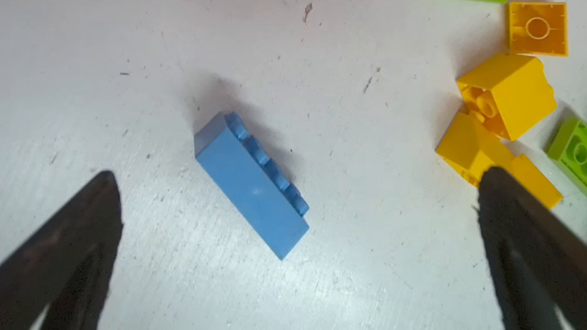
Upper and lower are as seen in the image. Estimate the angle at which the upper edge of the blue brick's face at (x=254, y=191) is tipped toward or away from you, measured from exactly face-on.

Toward by 23°.

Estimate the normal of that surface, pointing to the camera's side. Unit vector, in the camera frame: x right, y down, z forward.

(0.23, 0.33, -0.92)

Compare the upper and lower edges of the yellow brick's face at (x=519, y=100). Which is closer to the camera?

Upper.

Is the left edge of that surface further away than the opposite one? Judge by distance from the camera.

No.

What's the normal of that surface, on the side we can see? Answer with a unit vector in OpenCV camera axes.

(0.25, 0.32, -0.91)

